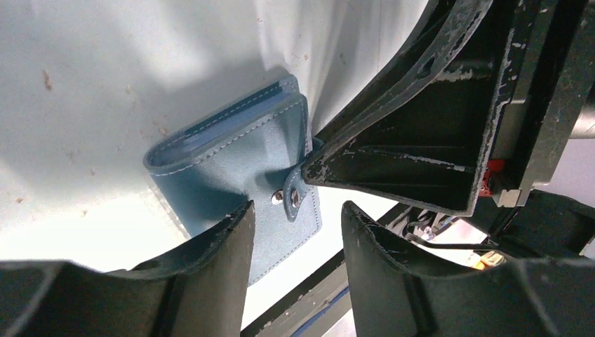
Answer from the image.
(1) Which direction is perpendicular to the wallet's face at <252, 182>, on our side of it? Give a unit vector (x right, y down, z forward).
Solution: [0.64, 0.45, -0.63]
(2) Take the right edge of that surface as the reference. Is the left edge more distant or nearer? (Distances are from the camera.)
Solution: nearer
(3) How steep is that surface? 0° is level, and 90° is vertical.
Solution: 2°
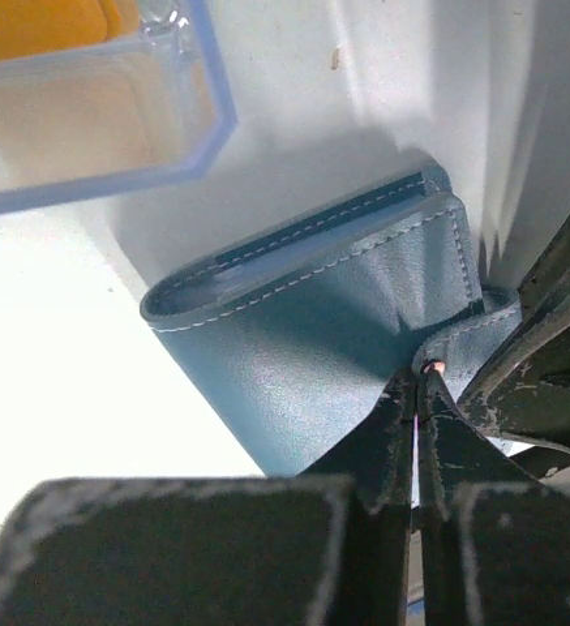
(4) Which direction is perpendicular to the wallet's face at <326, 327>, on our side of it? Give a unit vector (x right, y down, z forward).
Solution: [0.17, 0.51, -0.84]
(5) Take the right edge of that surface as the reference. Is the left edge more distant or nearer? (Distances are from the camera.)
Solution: nearer
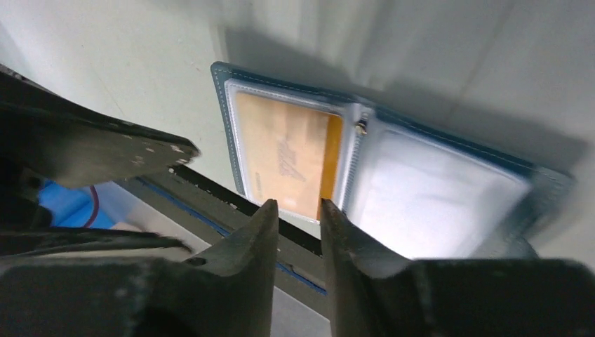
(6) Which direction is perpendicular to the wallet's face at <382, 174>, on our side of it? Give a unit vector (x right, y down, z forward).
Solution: [-0.47, 0.64, -0.61]
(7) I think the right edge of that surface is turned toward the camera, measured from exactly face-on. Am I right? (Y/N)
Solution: Y
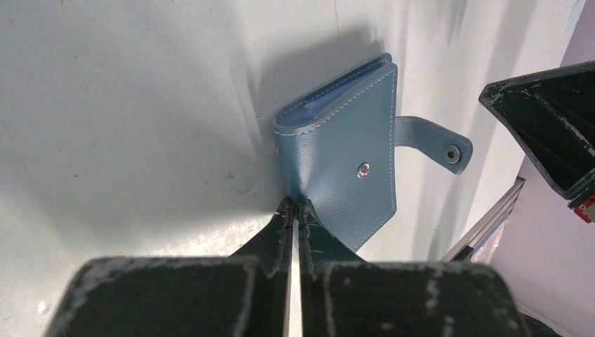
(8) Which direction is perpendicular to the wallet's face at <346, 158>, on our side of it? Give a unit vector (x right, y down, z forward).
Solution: [0.64, 0.35, -0.69]
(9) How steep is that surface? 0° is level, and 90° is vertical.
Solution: 1°
